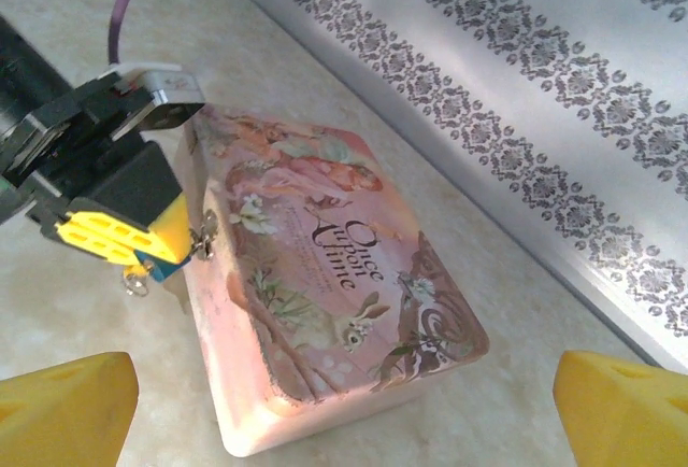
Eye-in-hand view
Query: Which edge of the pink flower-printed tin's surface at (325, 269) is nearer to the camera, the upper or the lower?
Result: lower
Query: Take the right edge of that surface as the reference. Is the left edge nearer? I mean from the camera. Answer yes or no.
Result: yes
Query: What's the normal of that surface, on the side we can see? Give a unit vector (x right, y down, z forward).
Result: [0.46, -0.61, -0.65]
